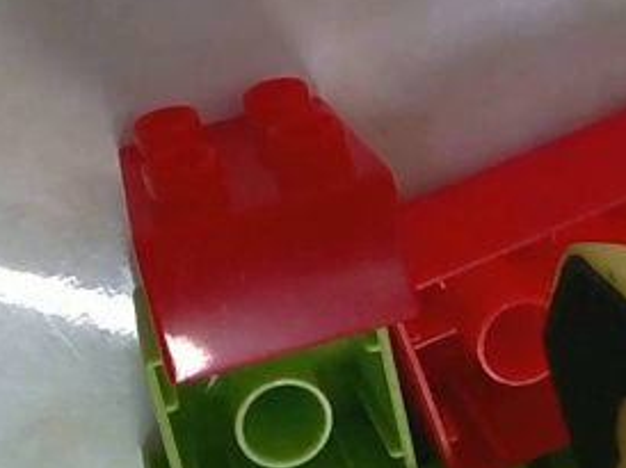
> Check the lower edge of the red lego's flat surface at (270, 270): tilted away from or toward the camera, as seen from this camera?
away
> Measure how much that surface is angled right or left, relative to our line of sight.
8 degrees right
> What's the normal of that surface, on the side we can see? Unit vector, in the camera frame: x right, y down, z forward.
x=0.18, y=0.27, z=-0.94
